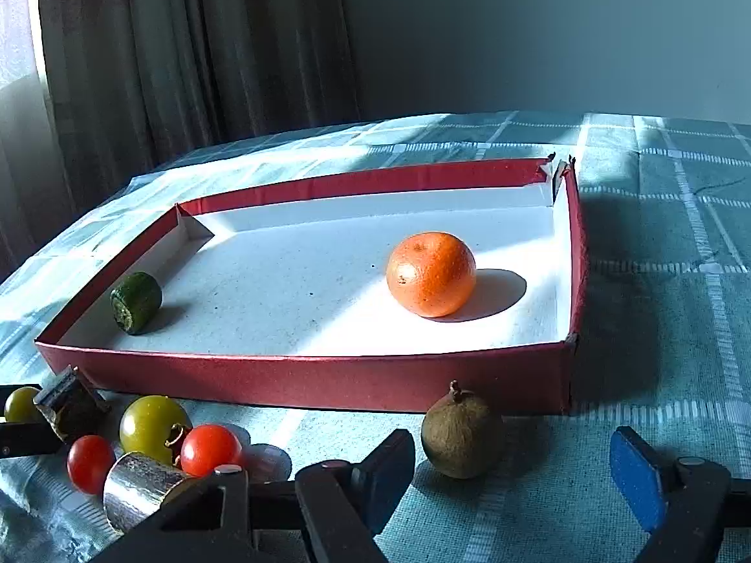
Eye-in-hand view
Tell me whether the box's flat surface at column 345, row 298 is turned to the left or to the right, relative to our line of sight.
To the left
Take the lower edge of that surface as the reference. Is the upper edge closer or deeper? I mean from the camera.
Deeper
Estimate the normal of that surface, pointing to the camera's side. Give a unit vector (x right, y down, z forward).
(-0.22, -0.82, -0.52)
